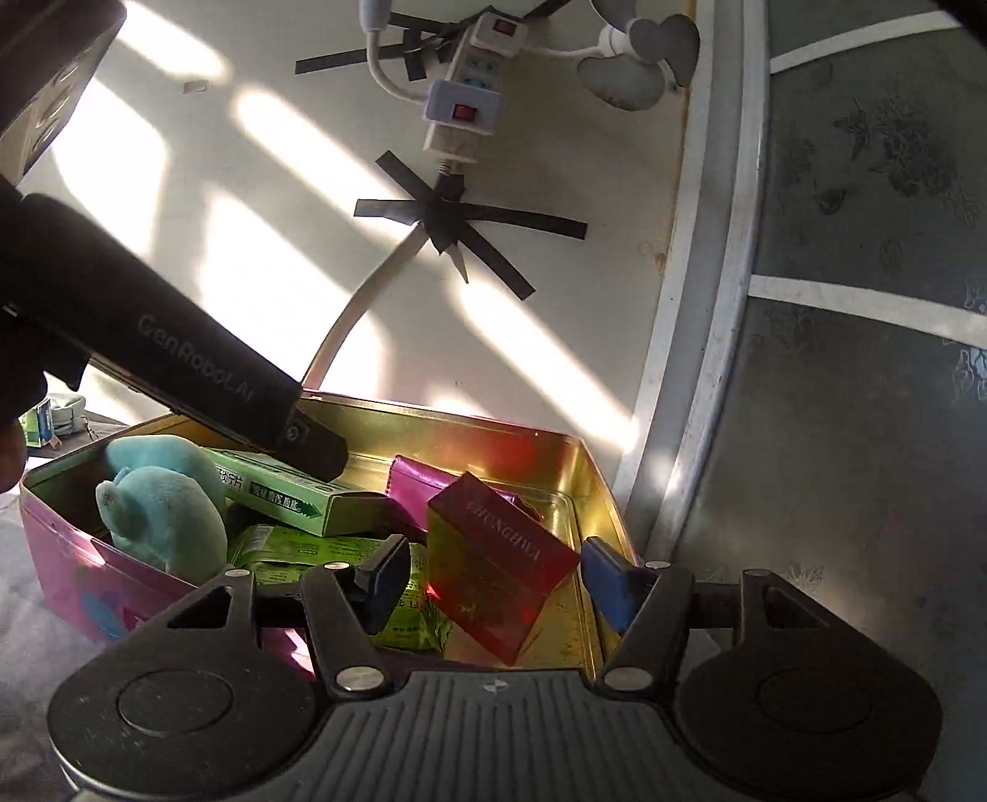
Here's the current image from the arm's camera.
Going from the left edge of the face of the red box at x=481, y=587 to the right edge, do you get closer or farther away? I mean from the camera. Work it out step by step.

Normal (right, down, forward): [-0.58, 0.24, -0.78]
Result: closer

